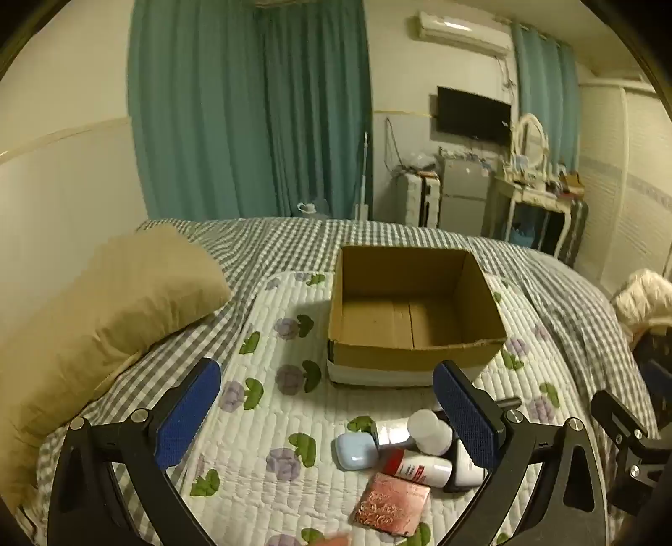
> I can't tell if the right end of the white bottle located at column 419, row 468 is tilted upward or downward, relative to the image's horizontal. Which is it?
Downward.
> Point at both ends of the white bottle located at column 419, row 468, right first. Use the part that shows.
column 450, row 477 and column 388, row 458
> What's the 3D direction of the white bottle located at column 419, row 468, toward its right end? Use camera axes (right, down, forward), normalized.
[0.90, 0.26, -0.35]
